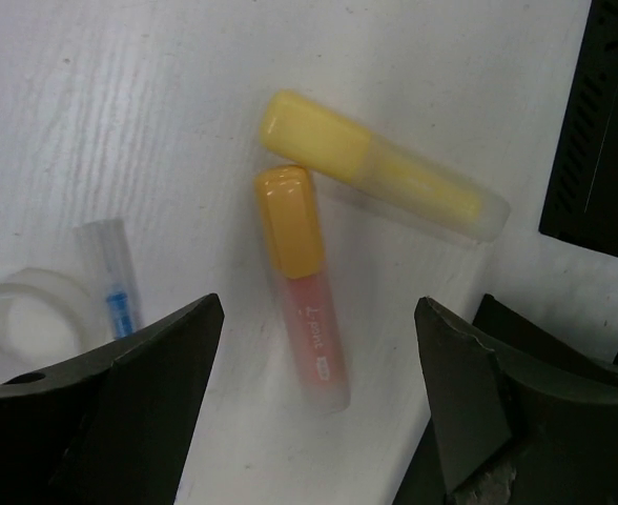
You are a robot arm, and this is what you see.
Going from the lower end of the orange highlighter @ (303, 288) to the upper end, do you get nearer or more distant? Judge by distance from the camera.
nearer
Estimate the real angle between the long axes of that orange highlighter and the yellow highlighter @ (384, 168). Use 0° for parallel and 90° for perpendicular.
55°
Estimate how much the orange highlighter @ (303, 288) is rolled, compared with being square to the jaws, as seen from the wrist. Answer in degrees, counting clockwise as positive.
-12
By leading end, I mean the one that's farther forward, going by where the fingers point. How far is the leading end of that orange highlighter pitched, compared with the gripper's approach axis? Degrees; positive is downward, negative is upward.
-61
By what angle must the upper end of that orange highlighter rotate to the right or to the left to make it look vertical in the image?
turn it right by 13°
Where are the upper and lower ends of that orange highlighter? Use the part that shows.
(276, 167) and (332, 412)
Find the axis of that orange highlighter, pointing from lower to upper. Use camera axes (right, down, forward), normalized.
(-0.20, -0.92, -0.34)
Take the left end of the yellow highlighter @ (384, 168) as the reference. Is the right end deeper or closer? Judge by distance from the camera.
deeper
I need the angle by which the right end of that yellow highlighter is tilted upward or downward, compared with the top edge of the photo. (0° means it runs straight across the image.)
down by 26°
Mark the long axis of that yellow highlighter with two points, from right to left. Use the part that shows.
(503, 226) and (266, 112)
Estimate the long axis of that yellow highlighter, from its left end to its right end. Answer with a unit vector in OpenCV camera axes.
(0.90, 0.34, 0.26)
